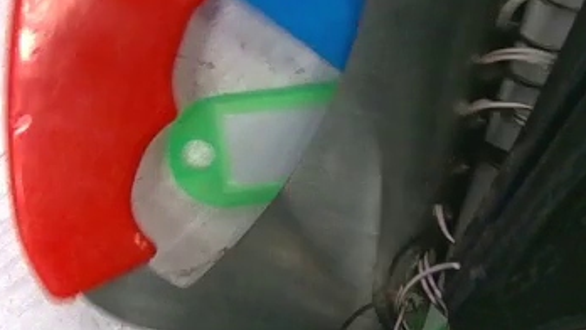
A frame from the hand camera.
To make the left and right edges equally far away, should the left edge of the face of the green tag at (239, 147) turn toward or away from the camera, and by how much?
Turn it 5 deg toward the camera.
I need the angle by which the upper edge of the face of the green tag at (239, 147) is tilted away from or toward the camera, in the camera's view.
6 deg toward.
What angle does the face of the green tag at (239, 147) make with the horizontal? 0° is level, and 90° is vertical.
3 deg.
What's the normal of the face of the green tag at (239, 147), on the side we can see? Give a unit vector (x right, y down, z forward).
(-0.01, 0.13, -0.99)
